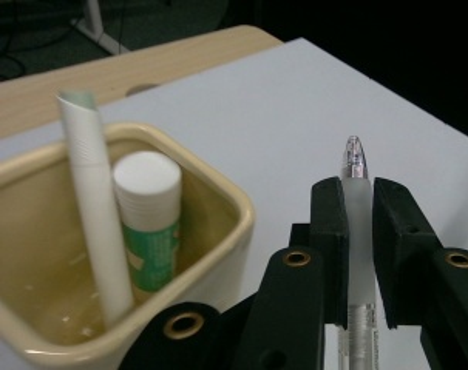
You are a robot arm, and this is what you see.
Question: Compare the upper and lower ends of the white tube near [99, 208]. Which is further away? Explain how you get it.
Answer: Ends: upper [77, 91]; lower [120, 323]
Axis, lower to upper (right, down, forward): [-0.06, -0.96, -0.27]
Result: Lower.

